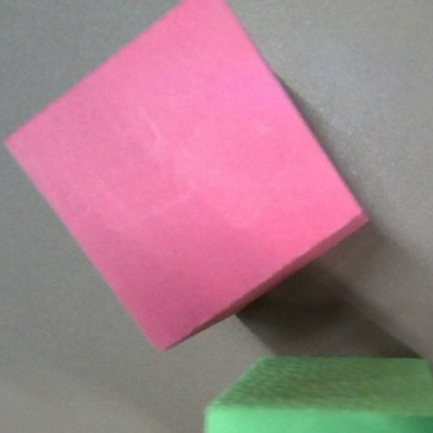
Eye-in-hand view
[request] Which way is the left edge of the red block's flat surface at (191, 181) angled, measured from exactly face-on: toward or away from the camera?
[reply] Away.
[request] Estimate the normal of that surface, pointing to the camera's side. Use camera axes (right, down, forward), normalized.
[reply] [-0.30, -0.03, -0.95]
